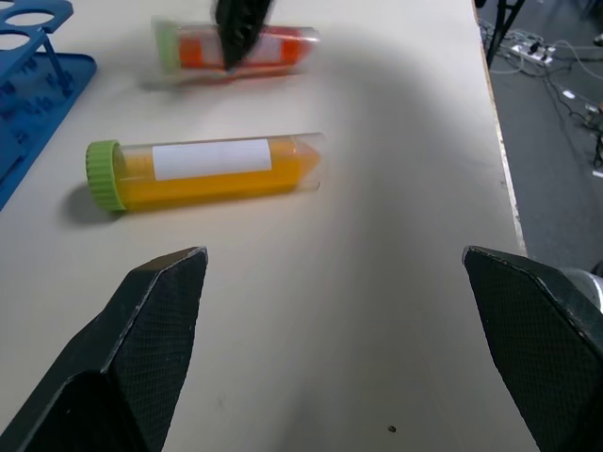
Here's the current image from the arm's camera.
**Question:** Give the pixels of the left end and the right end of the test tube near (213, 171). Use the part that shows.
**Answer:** (88, 182) and (324, 161)

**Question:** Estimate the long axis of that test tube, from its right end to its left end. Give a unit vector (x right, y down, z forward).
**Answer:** [-0.97, 0.12, -0.19]

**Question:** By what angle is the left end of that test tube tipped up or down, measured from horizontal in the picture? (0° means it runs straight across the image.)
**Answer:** down by 5°

